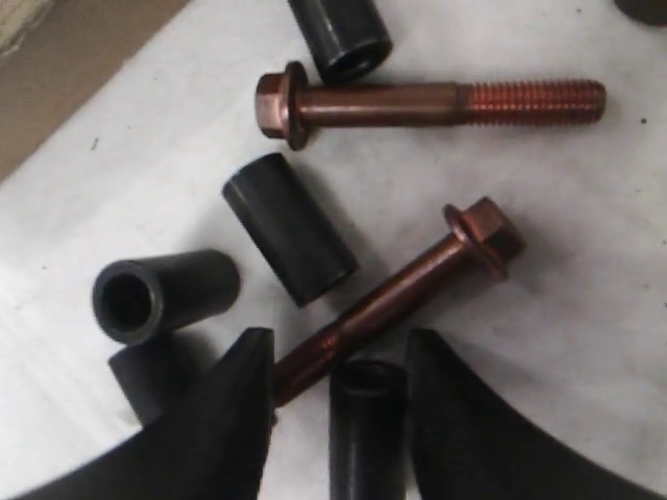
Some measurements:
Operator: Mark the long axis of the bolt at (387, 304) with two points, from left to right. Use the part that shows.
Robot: (267, 392) and (507, 216)
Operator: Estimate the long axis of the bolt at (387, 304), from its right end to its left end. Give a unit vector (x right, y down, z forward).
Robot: [-0.72, 0.59, 0.35]
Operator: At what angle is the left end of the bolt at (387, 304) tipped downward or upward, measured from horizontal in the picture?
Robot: Down by 36°.
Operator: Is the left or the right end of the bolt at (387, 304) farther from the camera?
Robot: Left.
